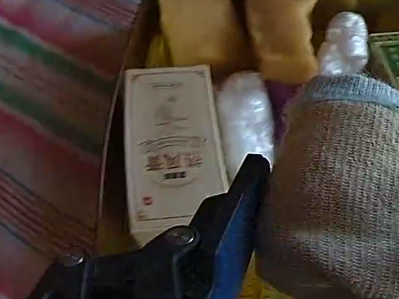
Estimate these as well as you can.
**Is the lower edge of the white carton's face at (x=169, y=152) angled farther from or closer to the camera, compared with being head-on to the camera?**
closer to the camera

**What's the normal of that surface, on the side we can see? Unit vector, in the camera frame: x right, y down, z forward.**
[-0.01, -0.46, -0.89]

